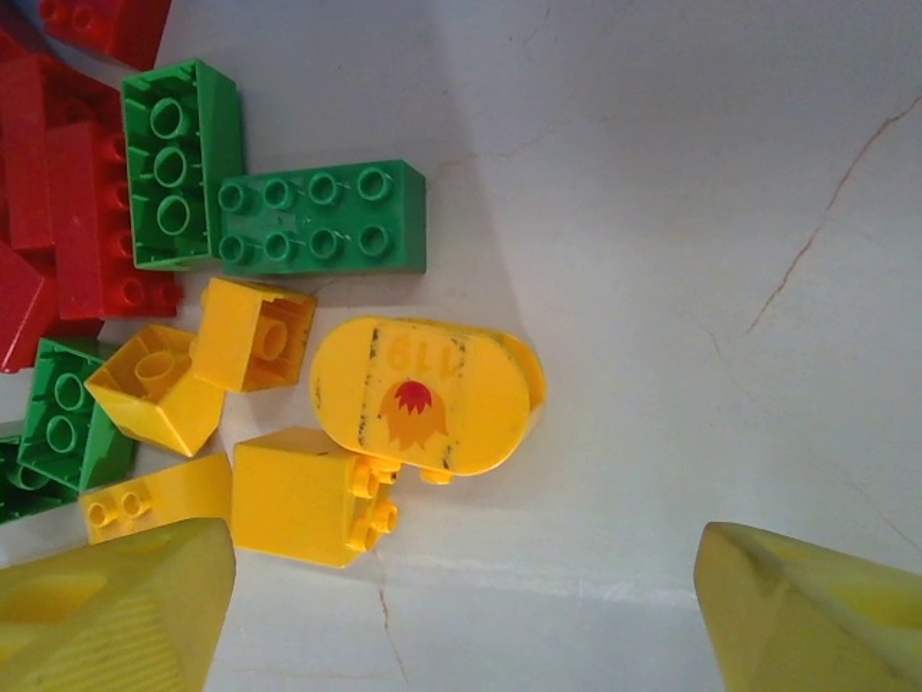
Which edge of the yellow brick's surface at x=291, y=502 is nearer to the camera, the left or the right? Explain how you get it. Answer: Normal (right, down, forward): (-0.25, 0.03, -0.97)
Result: Right.
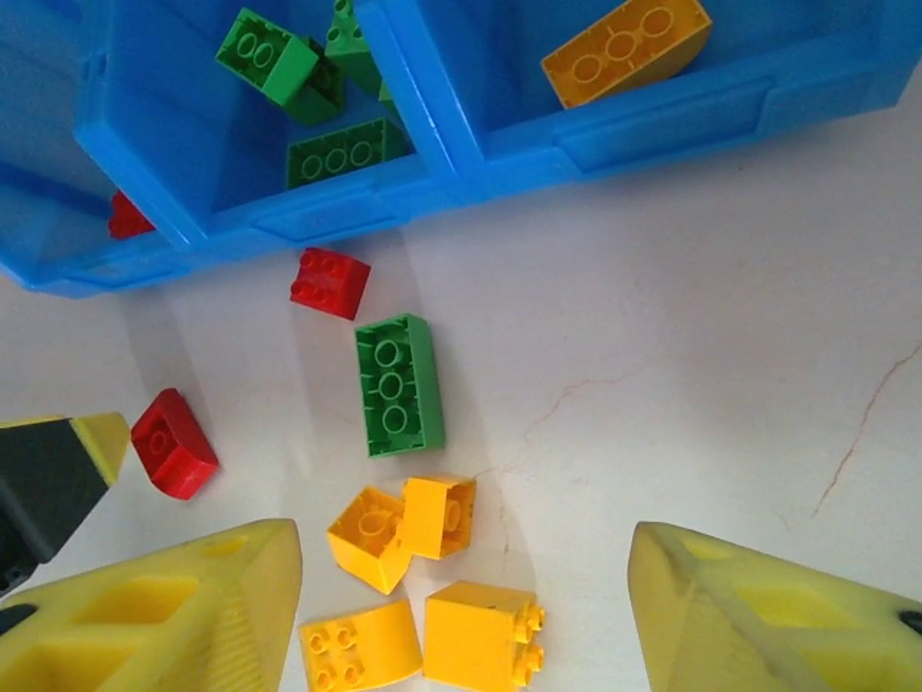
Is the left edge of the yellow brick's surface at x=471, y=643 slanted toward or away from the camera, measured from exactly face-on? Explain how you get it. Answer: Normal (right, down, forward): (-0.41, -0.14, -0.90)
Result: Away.
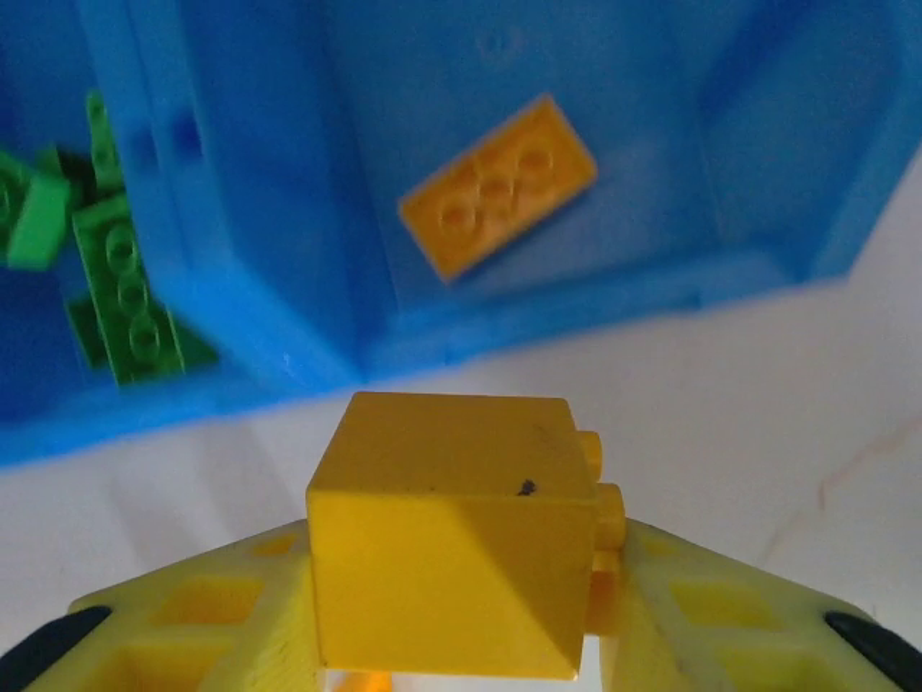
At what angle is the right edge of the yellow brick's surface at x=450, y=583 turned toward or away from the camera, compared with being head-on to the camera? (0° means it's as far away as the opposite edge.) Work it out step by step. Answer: Normal (right, down, forward): (-0.01, 0.32, -0.95)
Result: Toward by 2°.
